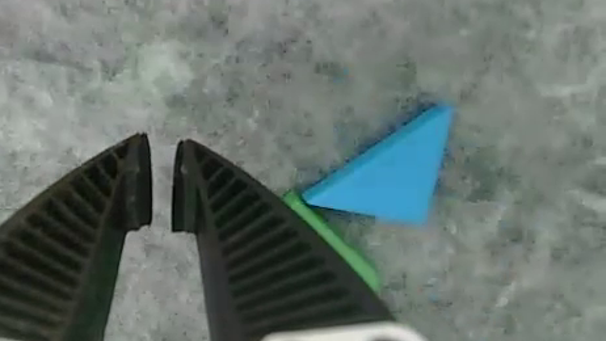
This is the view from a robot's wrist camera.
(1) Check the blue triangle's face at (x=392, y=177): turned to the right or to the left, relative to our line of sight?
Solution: right
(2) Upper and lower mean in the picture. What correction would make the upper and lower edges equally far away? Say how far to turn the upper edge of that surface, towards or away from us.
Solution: turn it away from us by 19°
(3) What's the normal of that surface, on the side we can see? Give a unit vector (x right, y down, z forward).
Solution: (0.22, 0.31, -0.93)
